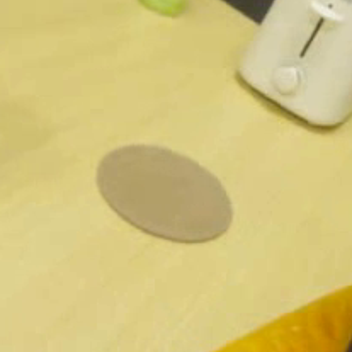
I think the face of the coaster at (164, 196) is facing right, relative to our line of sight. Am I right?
Yes.
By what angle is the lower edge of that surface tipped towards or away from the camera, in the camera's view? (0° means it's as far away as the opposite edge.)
49 deg towards the camera.
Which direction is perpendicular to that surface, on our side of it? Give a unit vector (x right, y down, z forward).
x=0.31, y=-0.75, z=-0.58
